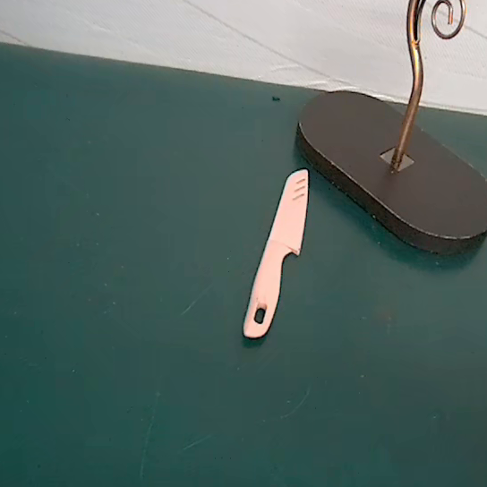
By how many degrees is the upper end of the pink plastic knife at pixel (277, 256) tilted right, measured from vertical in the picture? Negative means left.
17

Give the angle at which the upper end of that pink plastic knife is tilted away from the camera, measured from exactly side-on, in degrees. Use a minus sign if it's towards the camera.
47

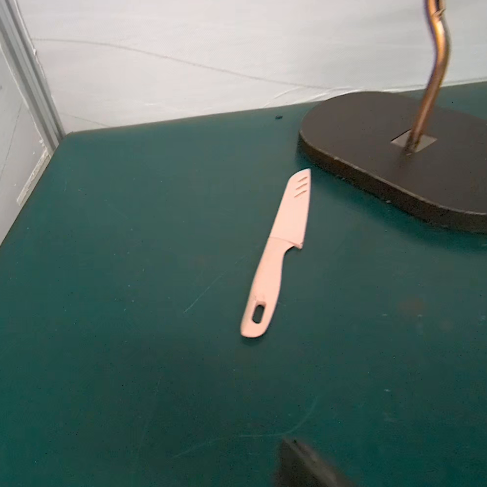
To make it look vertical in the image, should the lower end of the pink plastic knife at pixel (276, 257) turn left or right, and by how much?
turn it right by 19 deg

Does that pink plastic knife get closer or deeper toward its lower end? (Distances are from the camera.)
closer

